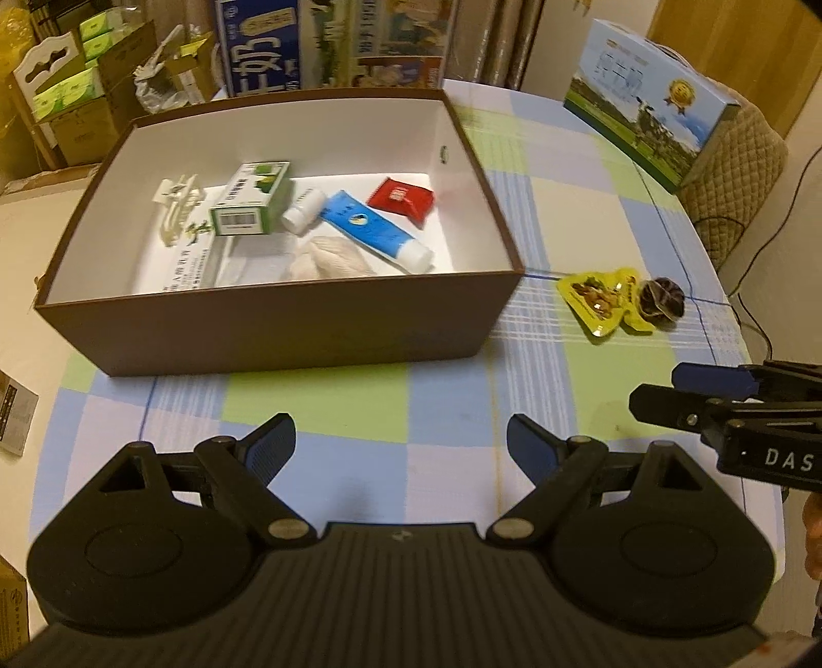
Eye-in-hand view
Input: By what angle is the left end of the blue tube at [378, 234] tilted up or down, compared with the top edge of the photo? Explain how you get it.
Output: Ends: left [326, 202]; right [429, 267]
Result: up by 33°
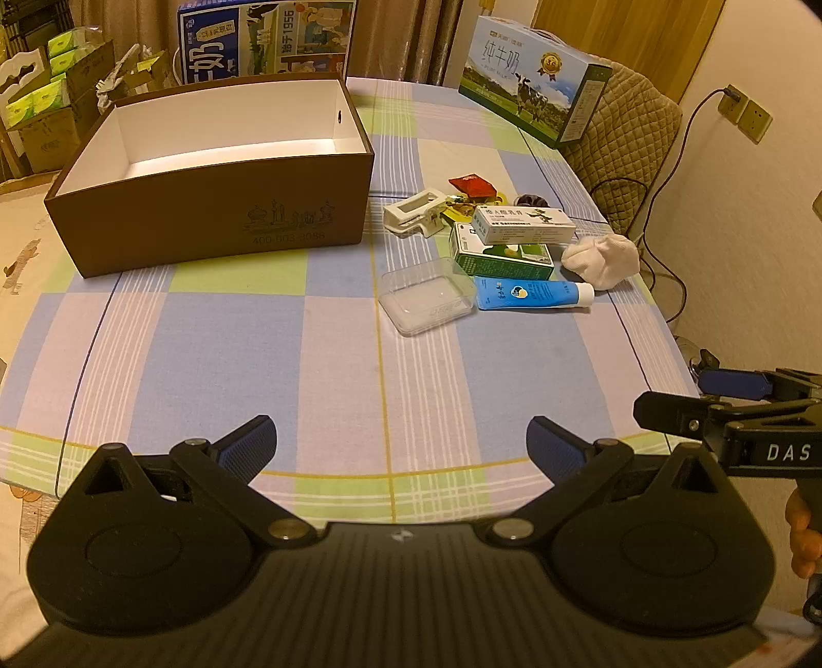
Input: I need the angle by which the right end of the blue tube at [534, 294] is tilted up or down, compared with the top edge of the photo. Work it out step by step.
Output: Ends: right [593, 295]; left [474, 293]
Result: down by 1°
